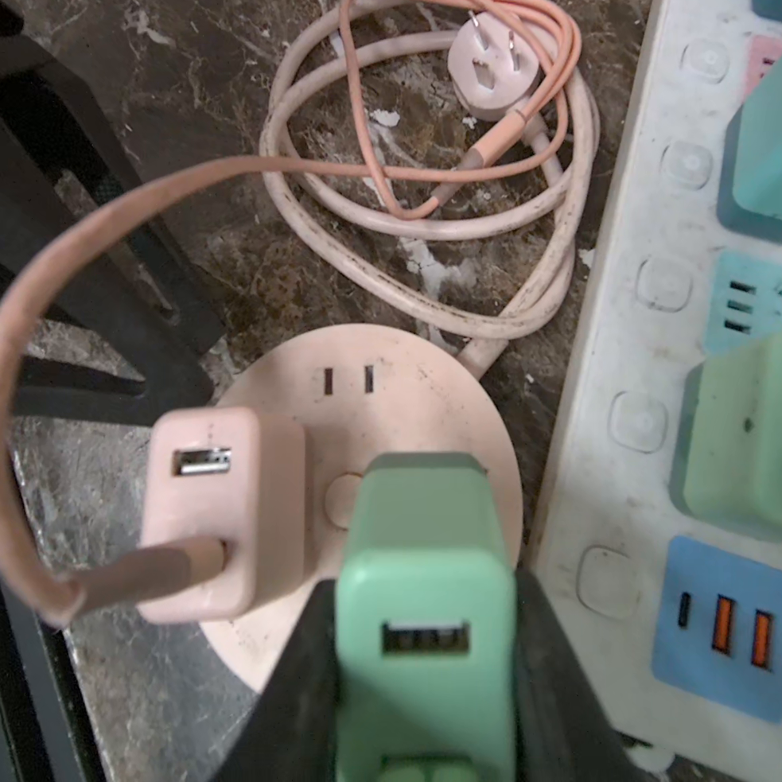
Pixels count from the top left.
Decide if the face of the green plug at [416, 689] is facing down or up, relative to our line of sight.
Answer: down
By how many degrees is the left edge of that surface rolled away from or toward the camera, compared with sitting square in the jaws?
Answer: 1 degree toward the camera
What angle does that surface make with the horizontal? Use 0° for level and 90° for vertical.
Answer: 17 degrees
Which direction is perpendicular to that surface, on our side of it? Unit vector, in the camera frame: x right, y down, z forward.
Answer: x=-0.04, y=0.12, z=-0.99
